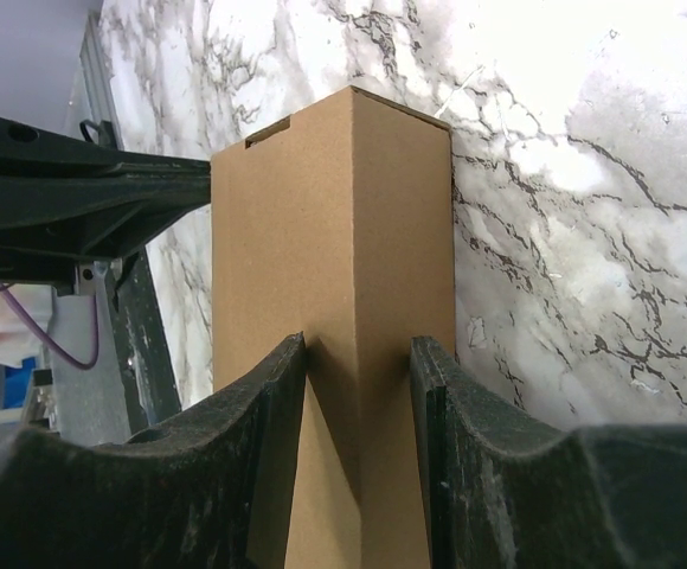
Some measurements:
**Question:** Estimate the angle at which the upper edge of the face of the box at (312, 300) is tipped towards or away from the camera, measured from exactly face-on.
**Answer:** towards by 2°

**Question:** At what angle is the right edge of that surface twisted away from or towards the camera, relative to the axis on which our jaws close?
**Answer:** towards by 45°

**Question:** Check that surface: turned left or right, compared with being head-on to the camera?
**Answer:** left

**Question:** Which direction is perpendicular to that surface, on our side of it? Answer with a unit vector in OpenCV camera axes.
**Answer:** [-0.75, -0.01, -0.66]

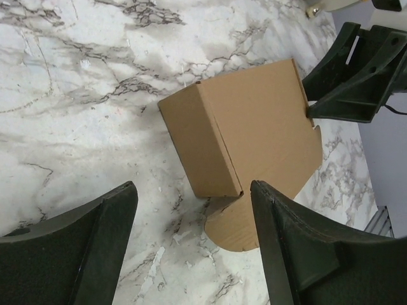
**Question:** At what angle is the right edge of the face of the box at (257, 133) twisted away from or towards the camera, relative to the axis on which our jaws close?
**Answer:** away by 44°

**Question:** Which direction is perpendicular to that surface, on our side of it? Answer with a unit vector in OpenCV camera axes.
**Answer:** [0.69, -0.15, -0.70]

